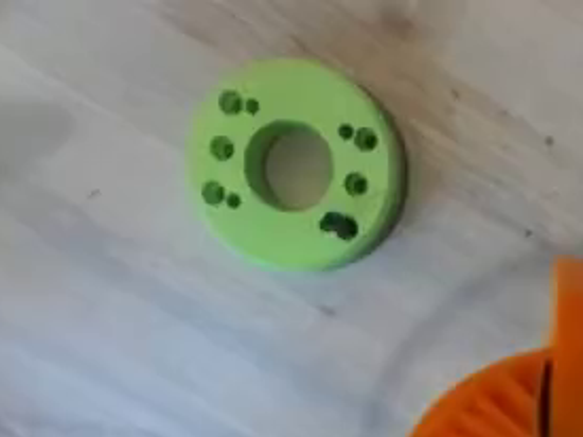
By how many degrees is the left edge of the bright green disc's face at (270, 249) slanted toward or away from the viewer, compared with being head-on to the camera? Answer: away by 21 deg
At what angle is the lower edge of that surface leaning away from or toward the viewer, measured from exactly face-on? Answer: 0 deg
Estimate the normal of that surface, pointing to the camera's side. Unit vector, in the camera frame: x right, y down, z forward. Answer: [-0.34, -0.03, -0.94]
